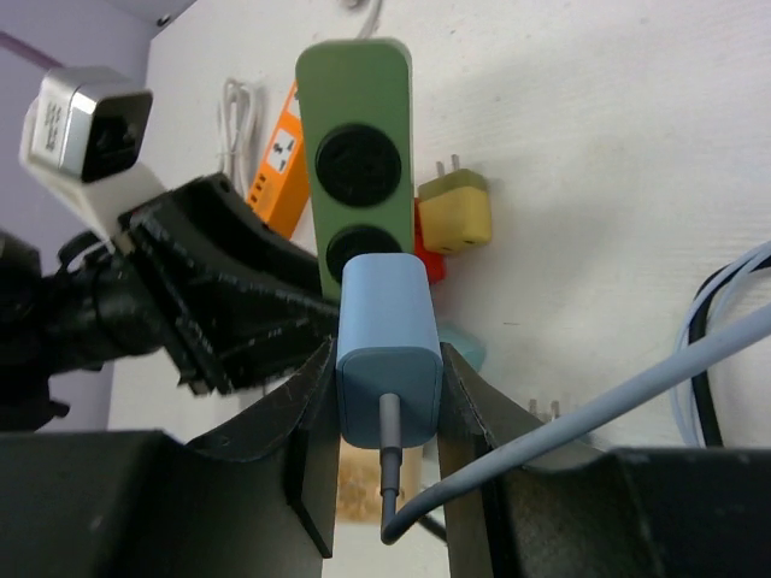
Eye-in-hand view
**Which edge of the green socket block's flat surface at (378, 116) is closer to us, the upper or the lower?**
upper

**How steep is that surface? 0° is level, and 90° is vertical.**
51°

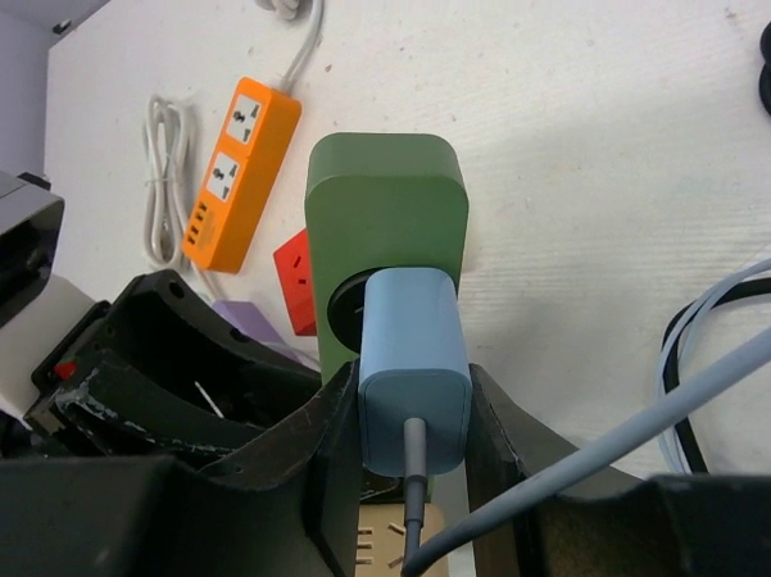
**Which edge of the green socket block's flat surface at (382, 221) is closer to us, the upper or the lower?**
upper

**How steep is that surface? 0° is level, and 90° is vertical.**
55°

